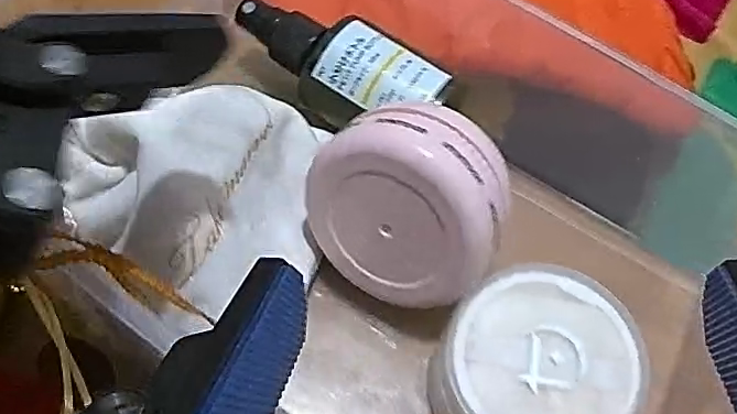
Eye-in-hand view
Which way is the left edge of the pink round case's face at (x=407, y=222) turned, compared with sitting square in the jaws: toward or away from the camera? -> away
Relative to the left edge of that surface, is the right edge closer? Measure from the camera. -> yes
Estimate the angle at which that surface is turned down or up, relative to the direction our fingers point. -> down by 7 degrees
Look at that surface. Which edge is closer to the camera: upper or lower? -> upper
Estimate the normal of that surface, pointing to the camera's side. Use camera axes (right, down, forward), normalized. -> [-0.46, 0.48, -0.75]
